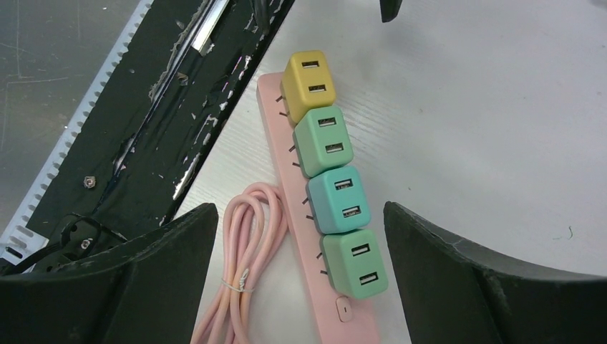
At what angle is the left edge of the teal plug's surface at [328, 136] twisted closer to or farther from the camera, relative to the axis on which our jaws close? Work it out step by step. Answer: Normal (right, down, forward): (0.23, -0.20, -0.95)
Line between the fingertips: (1.00, 0.00, 0.00)
Result: 13 degrees closer
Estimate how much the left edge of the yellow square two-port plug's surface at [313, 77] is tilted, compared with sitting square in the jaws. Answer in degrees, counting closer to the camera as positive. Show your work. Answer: Normal (right, down, forward): (0.25, -0.20, -0.95)
Line between the fingertips: (1.00, 0.00, 0.00)
Result: 14
